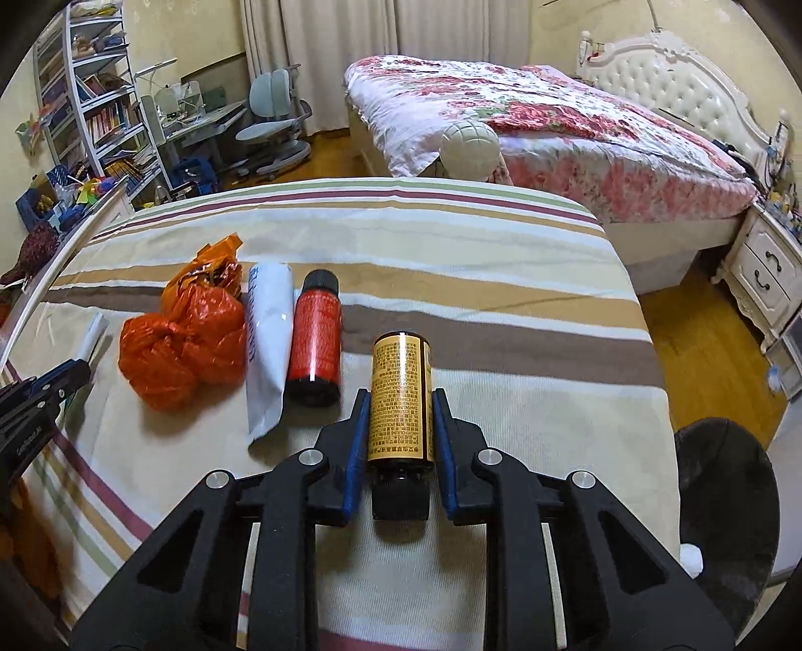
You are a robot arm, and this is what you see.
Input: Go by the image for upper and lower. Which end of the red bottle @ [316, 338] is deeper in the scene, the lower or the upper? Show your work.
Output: Ends: upper [322, 269]; lower [313, 407]
Axis, lower to upper (right, down, forward): x=-0.12, y=-0.75, z=0.65
Result: Upper
